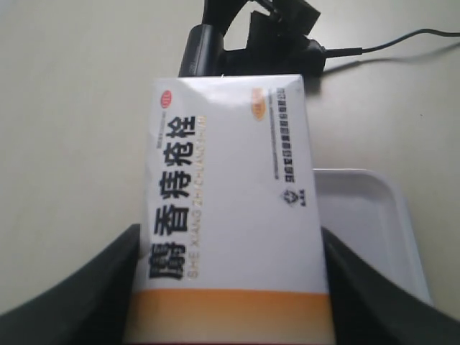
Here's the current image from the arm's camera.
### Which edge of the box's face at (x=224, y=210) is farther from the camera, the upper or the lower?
upper

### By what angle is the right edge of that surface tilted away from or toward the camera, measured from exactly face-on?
0°

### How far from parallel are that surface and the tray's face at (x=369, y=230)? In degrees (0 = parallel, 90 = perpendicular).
12°

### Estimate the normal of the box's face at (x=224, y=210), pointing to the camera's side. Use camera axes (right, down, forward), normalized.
(0.02, -0.44, -0.90)

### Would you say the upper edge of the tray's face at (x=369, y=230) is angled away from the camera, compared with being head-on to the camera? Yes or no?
yes

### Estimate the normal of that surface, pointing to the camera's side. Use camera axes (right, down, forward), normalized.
(-0.15, -0.56, -0.82)

